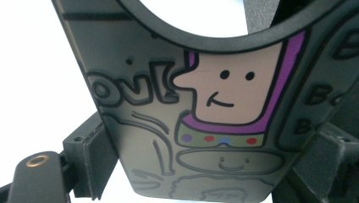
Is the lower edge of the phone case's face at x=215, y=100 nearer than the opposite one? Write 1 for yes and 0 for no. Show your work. Normal (right, down, forward): x=-0.07, y=0.64, z=-0.76
Result: 0
